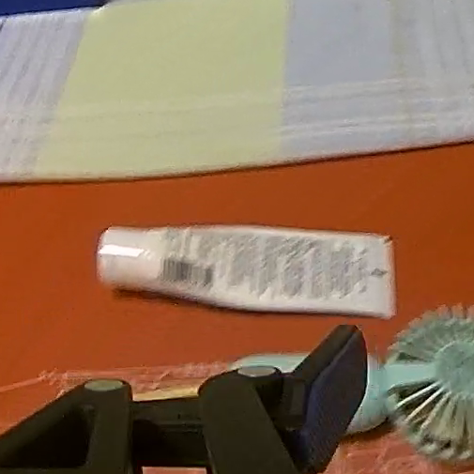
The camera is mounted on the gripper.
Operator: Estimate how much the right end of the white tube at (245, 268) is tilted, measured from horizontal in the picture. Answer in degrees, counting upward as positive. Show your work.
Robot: Ends: right (395, 278); left (97, 255)
Result: -4
